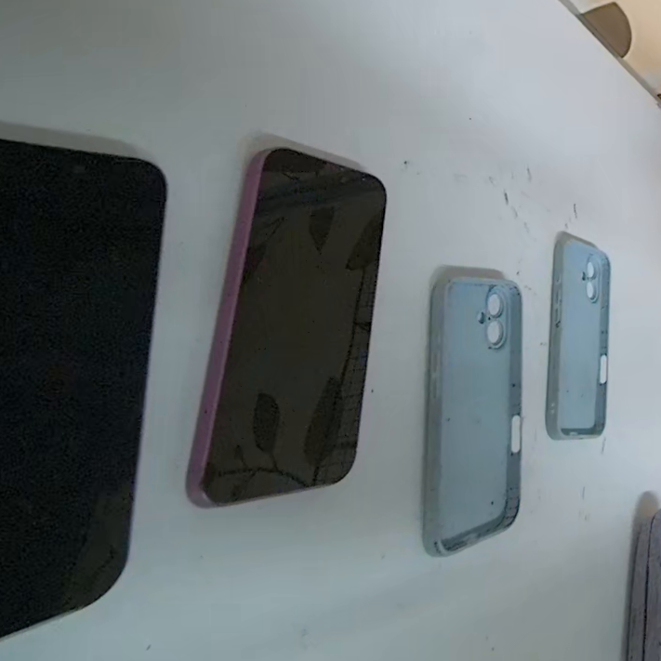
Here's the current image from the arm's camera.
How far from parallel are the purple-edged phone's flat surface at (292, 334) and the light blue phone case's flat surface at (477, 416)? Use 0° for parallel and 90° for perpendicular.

1 degree

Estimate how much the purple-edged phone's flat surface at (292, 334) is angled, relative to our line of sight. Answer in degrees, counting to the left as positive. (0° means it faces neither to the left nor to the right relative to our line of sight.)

-41

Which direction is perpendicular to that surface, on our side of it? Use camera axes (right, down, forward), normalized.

(0.68, -0.07, -0.73)

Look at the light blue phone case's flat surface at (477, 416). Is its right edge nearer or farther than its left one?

farther

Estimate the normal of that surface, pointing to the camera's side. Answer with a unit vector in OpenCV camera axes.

(0.69, -0.09, -0.72)

